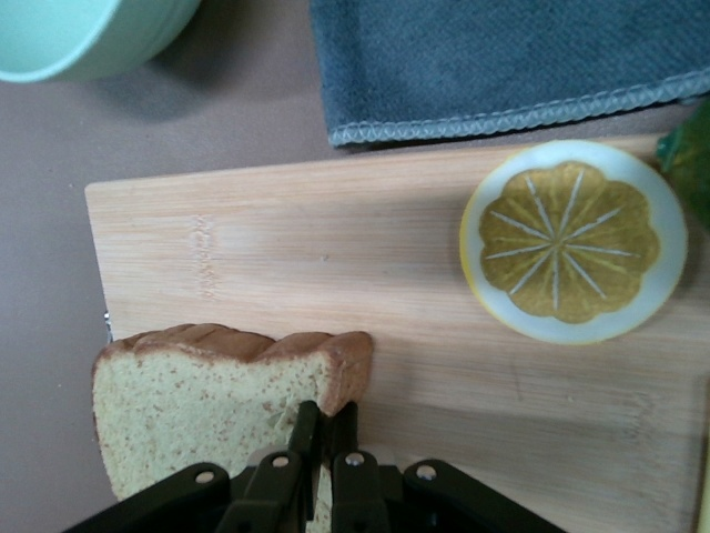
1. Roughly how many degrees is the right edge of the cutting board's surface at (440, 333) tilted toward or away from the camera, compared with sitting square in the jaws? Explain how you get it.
Normal (right, down, forward): [-0.40, 0.20, -0.89]
Line between the fingertips: [1.00, -0.01, 0.00]
Result: toward by 24 deg
